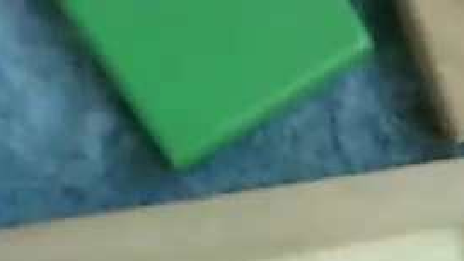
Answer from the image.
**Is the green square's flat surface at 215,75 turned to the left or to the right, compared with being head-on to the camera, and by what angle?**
2° left

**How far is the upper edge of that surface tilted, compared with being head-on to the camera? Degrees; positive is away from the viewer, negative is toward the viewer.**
10

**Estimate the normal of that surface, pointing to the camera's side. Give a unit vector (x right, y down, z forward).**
(-0.02, -0.11, -0.99)

